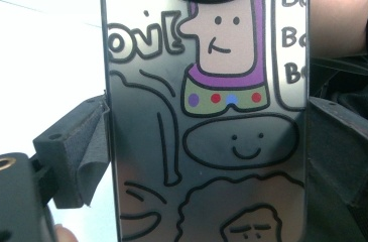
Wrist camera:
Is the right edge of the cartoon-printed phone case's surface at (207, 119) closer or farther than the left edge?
Farther
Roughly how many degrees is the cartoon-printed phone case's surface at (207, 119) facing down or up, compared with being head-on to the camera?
Down by 5°
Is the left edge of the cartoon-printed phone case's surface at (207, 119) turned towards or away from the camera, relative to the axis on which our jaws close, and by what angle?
Towards the camera by 9°
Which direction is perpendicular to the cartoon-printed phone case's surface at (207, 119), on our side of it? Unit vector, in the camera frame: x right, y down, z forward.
[0.09, 0.10, -0.99]
